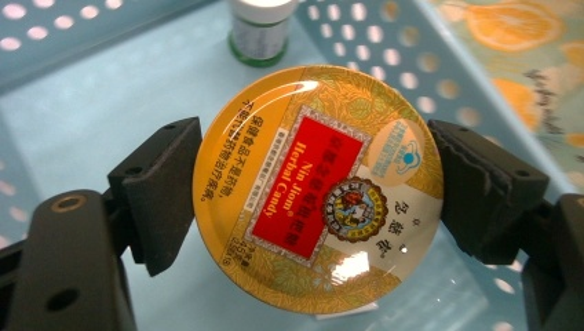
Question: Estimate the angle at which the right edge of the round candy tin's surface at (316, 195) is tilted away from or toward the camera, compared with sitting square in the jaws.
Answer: 0 deg.

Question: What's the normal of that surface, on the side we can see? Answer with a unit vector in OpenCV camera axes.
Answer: (-0.01, 0.06, -1.00)

